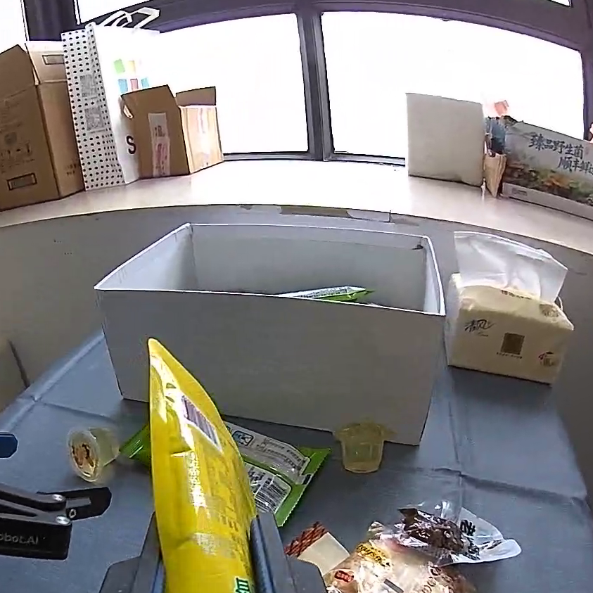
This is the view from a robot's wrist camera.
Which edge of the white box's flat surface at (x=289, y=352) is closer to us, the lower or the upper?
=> upper
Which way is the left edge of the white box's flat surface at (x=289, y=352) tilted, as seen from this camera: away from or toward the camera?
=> away
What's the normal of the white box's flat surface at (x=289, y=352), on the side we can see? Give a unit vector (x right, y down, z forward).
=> (-0.21, 0.39, -0.90)
